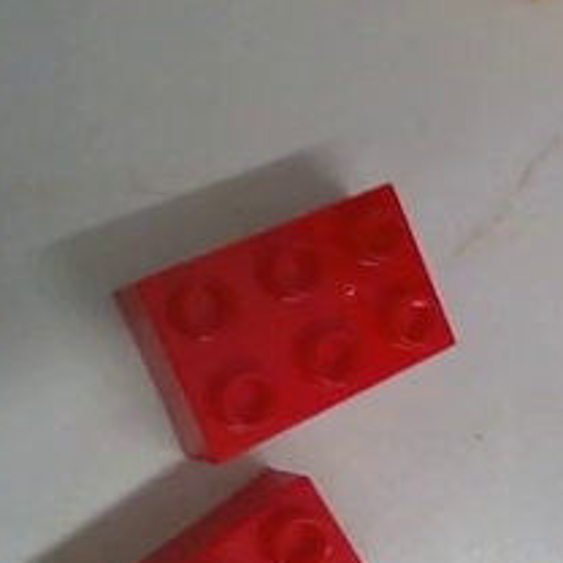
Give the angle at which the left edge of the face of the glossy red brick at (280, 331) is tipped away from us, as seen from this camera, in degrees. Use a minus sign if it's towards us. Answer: -17
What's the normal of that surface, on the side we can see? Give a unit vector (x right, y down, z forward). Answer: (0.29, -0.12, -0.95)
